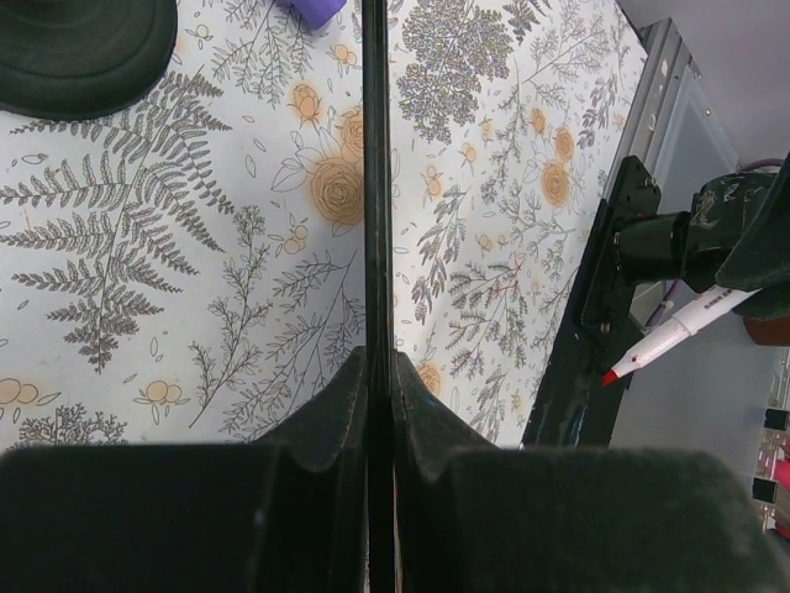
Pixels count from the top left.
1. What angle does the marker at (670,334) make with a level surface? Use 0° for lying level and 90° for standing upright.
42°
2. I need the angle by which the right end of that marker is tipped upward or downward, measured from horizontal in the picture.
upward by 36°
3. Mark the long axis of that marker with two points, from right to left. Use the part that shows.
(746,279) and (602,383)
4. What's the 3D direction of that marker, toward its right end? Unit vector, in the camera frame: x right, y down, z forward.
x=0.70, y=-0.65, z=-0.30
